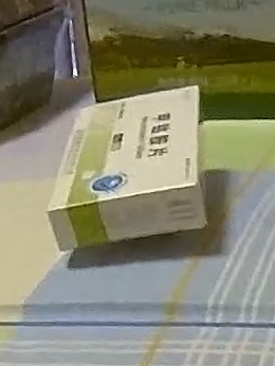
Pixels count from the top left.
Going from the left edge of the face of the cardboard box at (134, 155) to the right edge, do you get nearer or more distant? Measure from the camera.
Nearer
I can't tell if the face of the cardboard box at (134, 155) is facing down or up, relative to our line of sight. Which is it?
Up
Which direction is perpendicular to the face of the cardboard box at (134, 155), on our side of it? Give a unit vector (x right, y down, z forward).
(-0.22, -0.85, -0.48)
